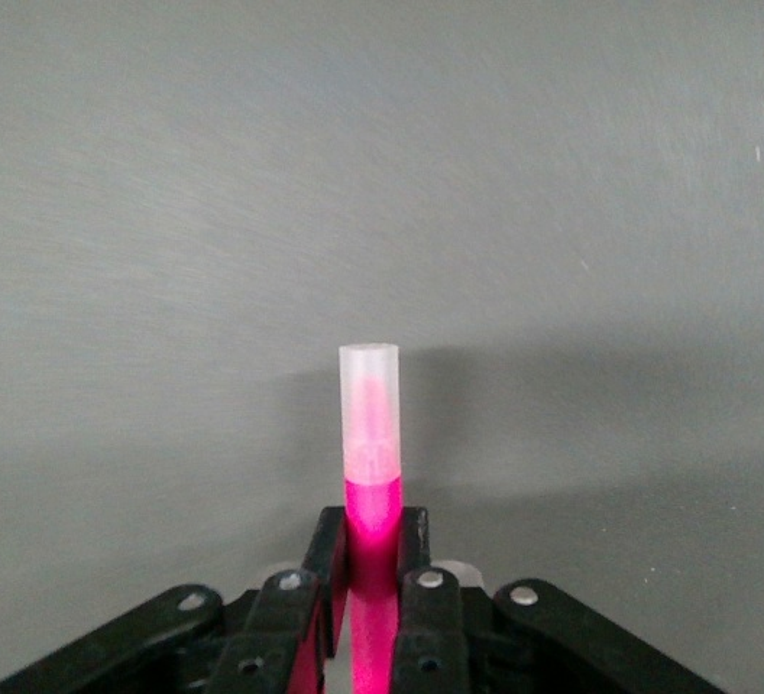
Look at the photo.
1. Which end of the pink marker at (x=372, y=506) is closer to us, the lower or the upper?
upper
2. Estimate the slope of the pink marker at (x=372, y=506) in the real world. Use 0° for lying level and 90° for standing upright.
1°
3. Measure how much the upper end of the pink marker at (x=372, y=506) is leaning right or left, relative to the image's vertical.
left by 1°
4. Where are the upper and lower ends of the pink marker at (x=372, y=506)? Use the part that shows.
(x=370, y=344) and (x=375, y=693)
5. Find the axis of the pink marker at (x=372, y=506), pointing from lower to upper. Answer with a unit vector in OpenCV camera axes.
[-0.01, -1.00, -0.08]
